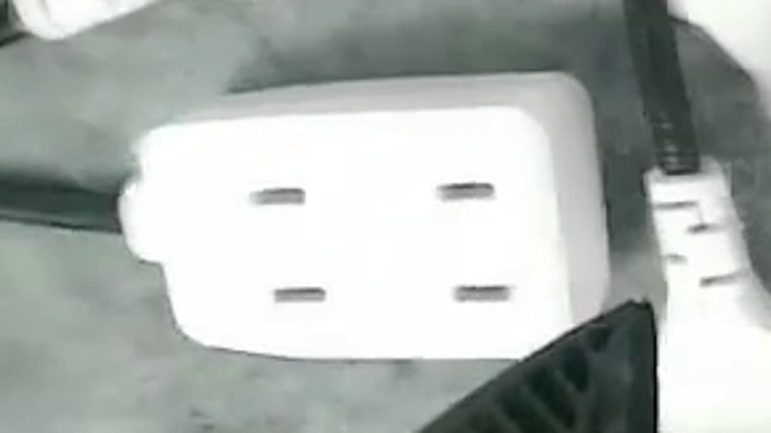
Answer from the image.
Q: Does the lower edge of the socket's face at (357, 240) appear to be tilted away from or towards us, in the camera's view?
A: Away
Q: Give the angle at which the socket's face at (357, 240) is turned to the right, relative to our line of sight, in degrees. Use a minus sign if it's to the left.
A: -17
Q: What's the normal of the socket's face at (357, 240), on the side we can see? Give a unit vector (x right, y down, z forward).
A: x=-0.25, y=0.37, z=-0.89
